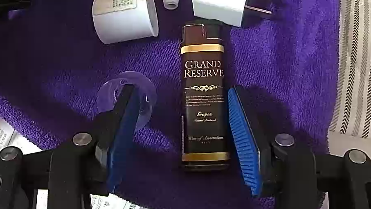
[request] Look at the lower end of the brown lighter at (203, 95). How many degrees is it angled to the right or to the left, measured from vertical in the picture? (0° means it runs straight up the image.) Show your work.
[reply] Ends: lower (207, 171); upper (198, 20)
Result: to the right by 4 degrees
